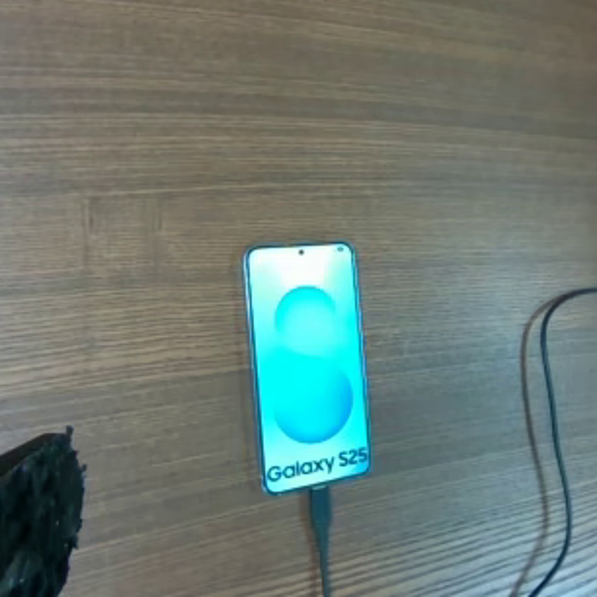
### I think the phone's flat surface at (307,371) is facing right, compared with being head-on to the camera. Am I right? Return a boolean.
True

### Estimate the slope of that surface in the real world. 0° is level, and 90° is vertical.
2°.

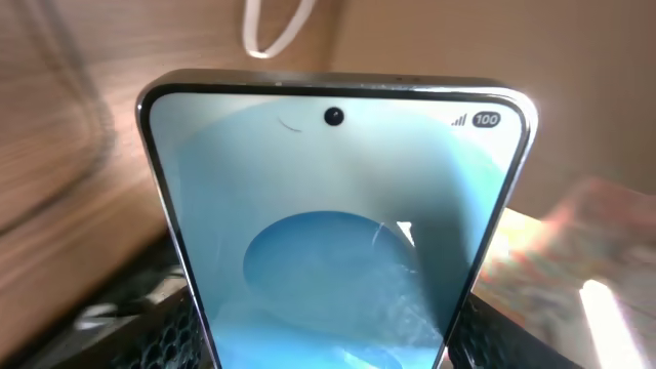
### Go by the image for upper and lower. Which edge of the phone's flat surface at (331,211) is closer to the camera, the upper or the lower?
Upper.

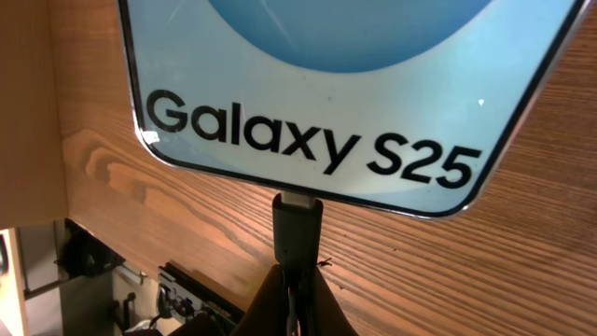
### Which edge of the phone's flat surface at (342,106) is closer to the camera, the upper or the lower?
Upper.

